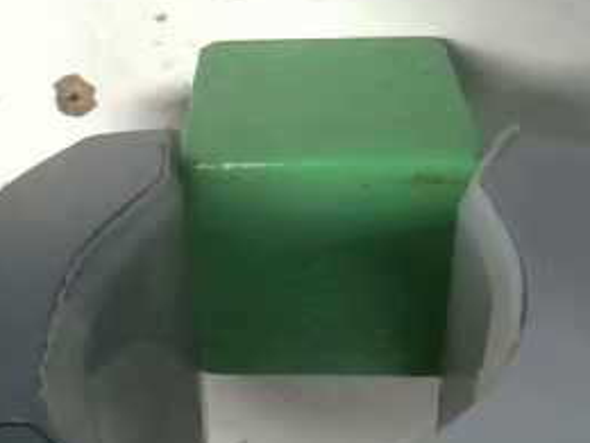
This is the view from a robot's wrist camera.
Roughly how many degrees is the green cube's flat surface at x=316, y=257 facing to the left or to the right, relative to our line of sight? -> 1 degree left.
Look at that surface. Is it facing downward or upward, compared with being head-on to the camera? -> Down.
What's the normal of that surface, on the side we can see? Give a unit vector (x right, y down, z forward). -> (-0.03, 0.48, -0.88)
